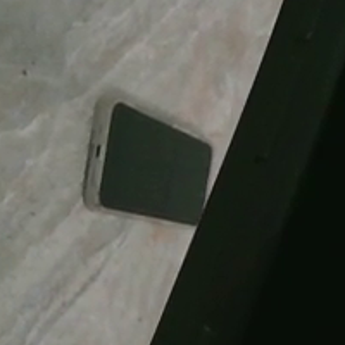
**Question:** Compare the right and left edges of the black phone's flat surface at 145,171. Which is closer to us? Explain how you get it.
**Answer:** Normal (right, down, forward): x=0.87, y=0.08, z=-0.49
Result: Left.

